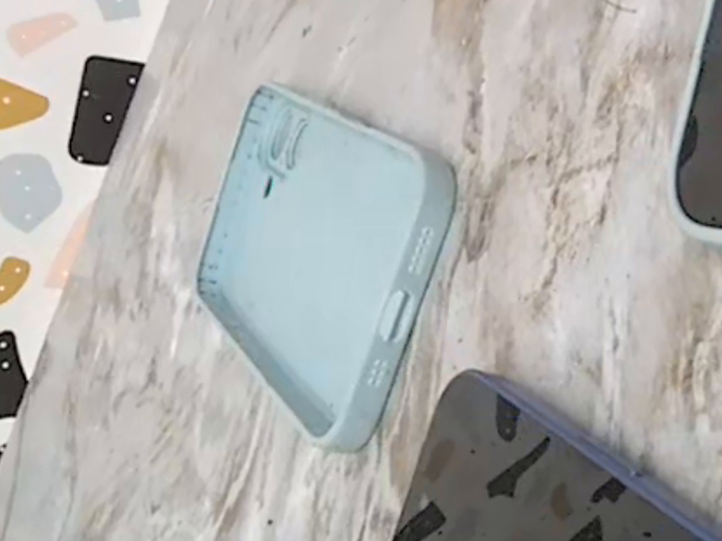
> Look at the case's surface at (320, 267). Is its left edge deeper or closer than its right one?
deeper
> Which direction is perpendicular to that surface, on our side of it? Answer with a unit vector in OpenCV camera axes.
x=-0.88, y=-0.23, z=-0.41
